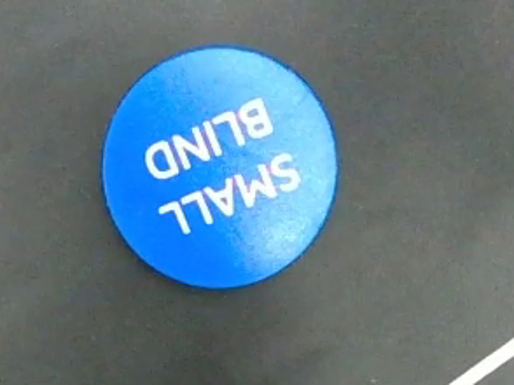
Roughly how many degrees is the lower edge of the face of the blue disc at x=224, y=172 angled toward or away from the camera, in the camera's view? 6° toward the camera.
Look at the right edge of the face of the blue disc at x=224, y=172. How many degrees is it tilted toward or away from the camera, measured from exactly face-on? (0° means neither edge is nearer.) 4° away from the camera.
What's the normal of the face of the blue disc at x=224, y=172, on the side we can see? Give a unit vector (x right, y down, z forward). x=0.12, y=-0.08, z=-0.99
